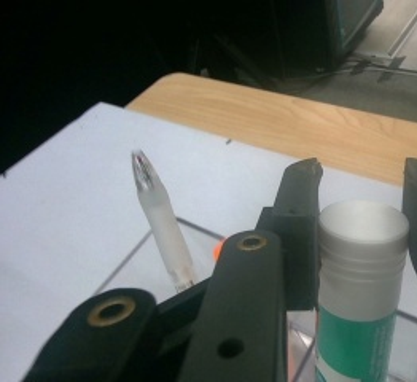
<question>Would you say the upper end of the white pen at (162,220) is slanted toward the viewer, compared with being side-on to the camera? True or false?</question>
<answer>True.</answer>
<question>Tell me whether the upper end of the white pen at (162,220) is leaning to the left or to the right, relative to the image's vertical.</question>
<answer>Left.</answer>
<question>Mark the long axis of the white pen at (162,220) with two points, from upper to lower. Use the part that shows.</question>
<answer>(136,150) and (188,287)</answer>
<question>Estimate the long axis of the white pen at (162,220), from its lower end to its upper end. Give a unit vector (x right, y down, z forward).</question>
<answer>[-0.28, -0.93, -0.25]</answer>
